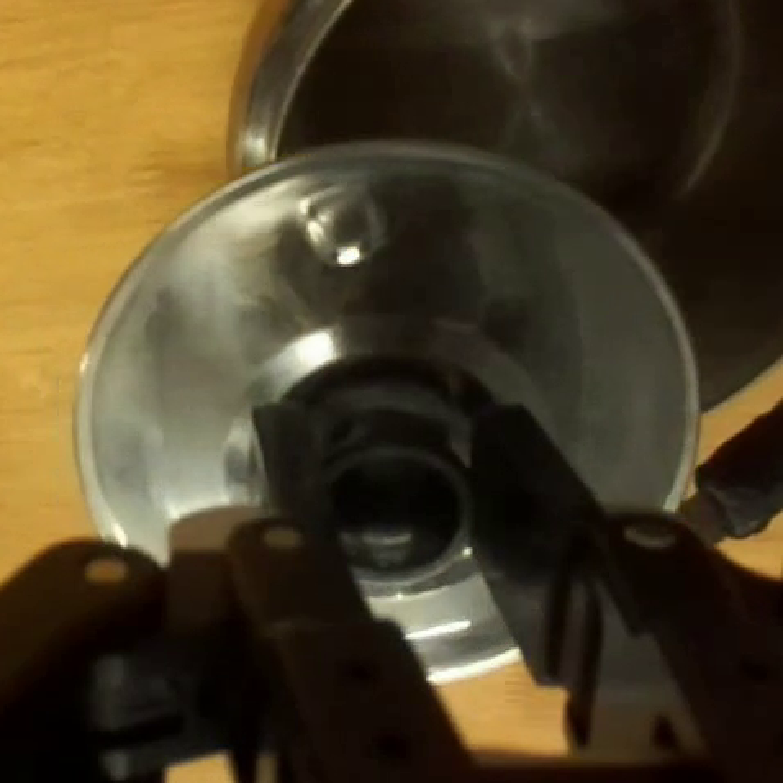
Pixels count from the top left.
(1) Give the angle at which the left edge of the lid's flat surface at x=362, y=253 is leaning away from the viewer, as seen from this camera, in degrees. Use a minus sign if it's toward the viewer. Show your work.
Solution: Normal (right, down, forward): (0.09, 0.36, -0.93)
Result: -4
